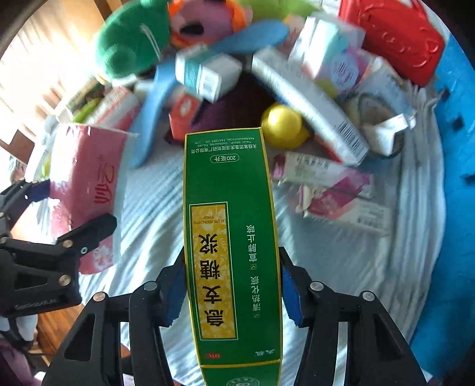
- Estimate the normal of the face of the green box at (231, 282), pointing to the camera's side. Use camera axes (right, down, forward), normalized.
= [-0.01, -0.33, -0.94]
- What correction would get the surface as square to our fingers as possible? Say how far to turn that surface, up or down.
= Turn it 32 deg down
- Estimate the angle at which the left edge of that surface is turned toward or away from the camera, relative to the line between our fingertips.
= 1 deg away
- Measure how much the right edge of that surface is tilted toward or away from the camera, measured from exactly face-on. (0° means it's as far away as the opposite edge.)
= 2 deg toward
